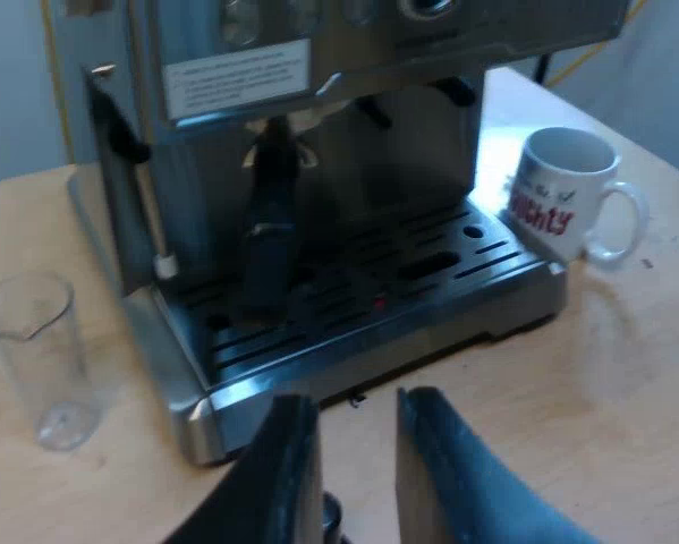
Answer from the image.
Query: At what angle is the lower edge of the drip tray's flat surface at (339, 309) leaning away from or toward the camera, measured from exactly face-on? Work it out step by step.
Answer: Normal (right, down, forward): x=0.05, y=-0.75, z=-0.66
Result: 46° toward
